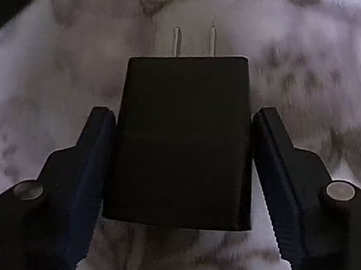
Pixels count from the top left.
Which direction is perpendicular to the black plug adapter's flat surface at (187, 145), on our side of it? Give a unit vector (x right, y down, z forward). x=-0.14, y=-0.37, z=-0.92
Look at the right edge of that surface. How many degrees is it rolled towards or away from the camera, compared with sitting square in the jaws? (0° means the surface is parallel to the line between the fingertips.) 8 degrees towards
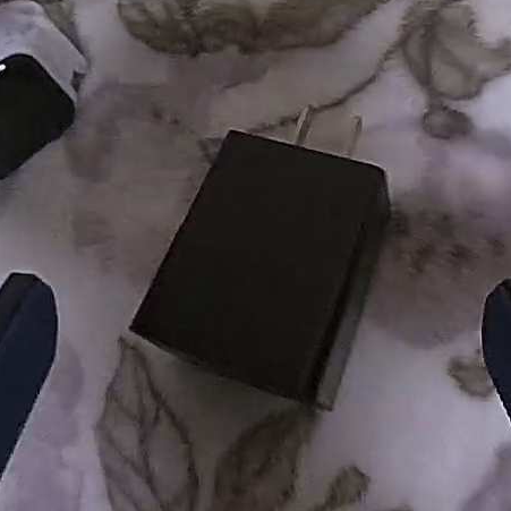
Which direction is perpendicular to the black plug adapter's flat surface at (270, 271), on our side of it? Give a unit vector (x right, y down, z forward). x=-0.21, y=-0.34, z=-0.92
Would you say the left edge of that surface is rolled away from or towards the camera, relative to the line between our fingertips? Away
